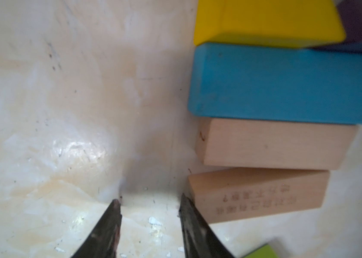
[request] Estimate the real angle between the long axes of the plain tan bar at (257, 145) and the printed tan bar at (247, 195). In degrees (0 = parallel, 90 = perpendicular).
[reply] 8°.
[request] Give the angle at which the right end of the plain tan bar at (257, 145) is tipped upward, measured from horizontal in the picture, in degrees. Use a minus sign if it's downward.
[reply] -2
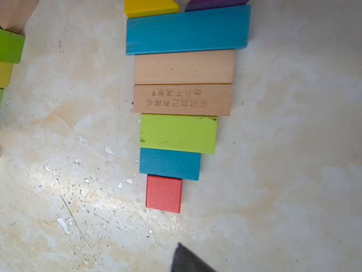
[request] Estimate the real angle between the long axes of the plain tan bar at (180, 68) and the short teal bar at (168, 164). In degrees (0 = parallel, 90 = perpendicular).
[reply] 0°.
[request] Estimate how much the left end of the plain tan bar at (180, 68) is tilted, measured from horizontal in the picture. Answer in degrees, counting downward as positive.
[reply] 3
